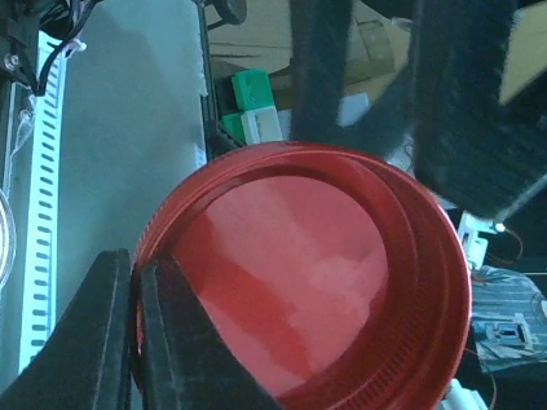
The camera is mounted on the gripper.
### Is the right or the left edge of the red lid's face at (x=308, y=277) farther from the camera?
The right edge

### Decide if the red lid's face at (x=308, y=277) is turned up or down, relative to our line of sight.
Down

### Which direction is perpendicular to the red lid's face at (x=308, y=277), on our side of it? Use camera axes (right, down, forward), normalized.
(0.35, 0.24, -0.91)

